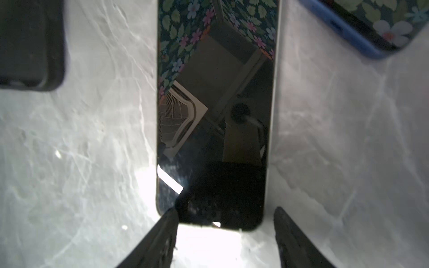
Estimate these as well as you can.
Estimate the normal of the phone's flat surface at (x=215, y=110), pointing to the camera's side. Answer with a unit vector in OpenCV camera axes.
x=-0.14, y=0.06, z=-0.99
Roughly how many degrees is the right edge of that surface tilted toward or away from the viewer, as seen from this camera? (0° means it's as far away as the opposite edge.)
8° toward
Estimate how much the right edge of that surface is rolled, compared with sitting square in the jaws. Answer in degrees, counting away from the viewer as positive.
-5
